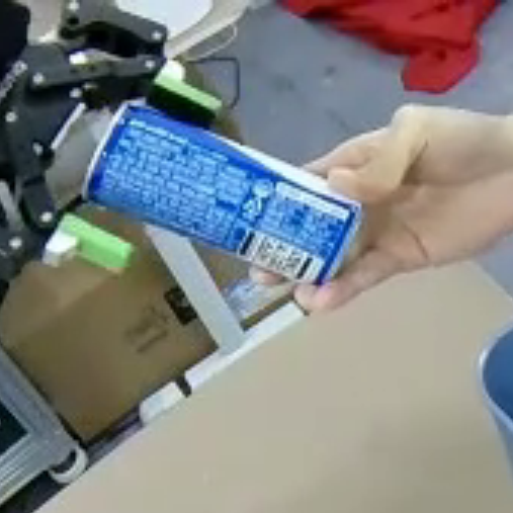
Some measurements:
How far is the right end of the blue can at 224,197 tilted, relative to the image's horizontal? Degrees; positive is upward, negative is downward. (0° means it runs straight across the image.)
-22

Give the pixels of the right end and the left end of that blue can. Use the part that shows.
348,250 and 99,148

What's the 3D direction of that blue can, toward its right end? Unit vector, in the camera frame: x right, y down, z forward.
[0.91, 0.41, 0.01]

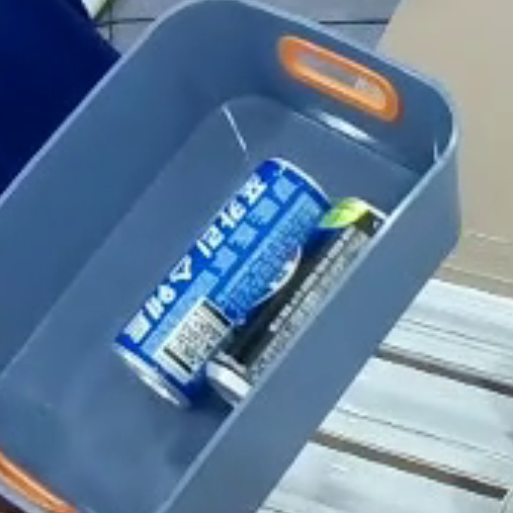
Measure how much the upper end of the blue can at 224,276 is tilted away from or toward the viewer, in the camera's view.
8 degrees away

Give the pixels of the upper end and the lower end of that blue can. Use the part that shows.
308,177 and 141,377

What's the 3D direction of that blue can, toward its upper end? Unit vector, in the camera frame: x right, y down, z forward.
[0.64, -0.75, 0.17]

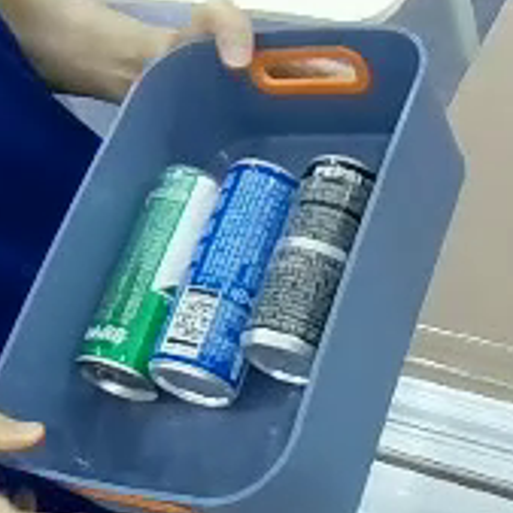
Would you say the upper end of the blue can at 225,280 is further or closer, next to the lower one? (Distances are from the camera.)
further

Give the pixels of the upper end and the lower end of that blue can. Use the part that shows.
263,161 and 189,400

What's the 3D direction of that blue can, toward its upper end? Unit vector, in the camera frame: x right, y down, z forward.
[0.26, -0.87, 0.42]

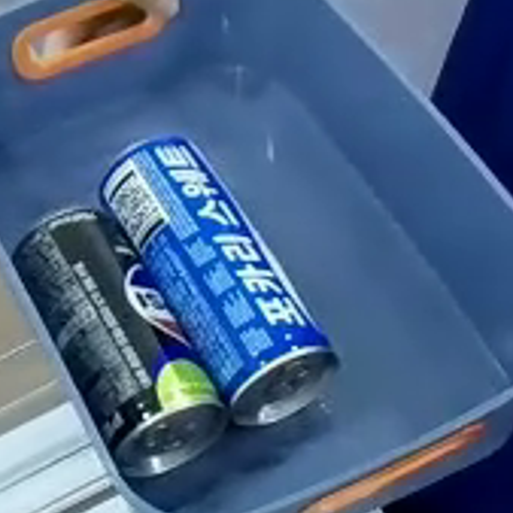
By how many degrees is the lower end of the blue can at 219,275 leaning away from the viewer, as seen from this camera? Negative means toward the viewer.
-33

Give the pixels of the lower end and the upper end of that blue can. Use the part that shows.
299,409 and 136,144

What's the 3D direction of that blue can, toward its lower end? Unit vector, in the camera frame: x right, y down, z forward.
[0.44, 0.72, -0.54]

